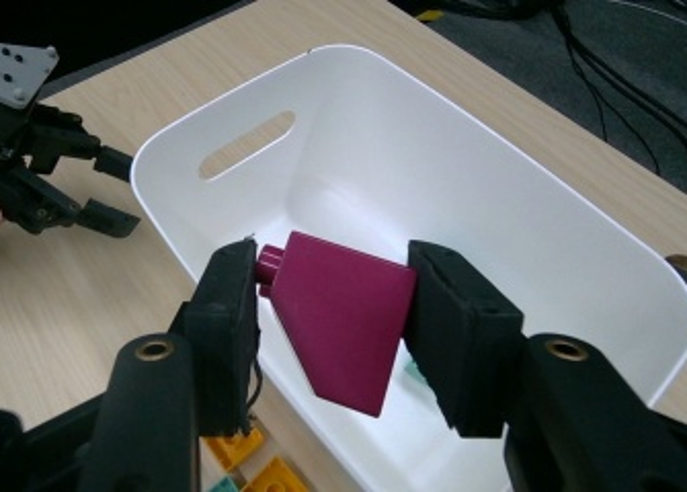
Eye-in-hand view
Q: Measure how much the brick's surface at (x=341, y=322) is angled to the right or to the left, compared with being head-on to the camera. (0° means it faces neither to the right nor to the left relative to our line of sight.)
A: to the right by 6 degrees
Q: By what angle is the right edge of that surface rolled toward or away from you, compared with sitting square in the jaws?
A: toward me by 1 degree
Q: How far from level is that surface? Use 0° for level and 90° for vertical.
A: 26 degrees
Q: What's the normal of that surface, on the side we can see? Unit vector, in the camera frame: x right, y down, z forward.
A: x=0.10, y=-0.08, z=-0.99
